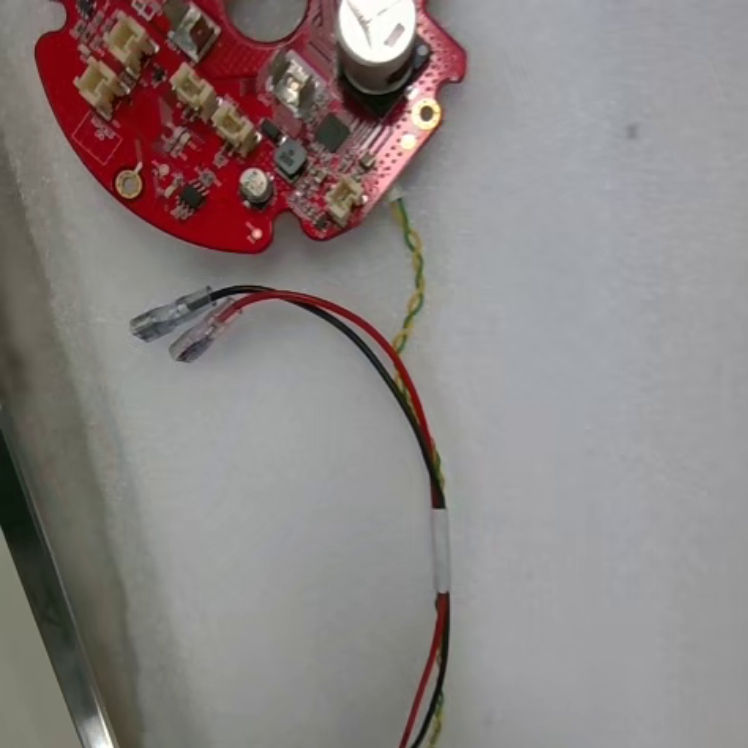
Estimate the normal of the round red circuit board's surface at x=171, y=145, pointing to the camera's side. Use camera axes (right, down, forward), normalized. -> (-0.01, 0.02, -1.00)
